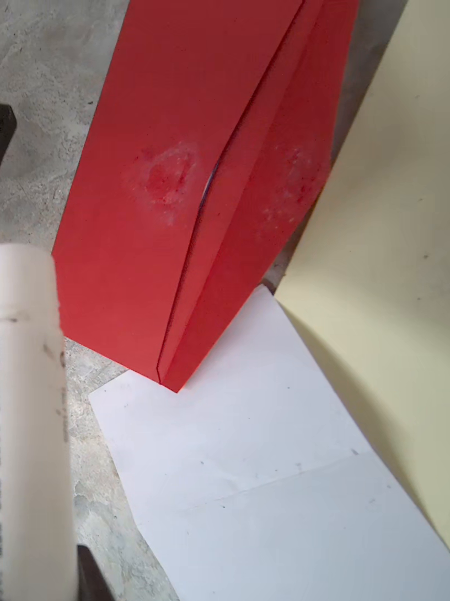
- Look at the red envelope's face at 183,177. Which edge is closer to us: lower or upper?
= The lower edge
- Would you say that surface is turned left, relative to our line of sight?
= Yes
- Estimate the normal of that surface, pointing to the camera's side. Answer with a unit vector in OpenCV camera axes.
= (-0.17, -0.09, -0.98)
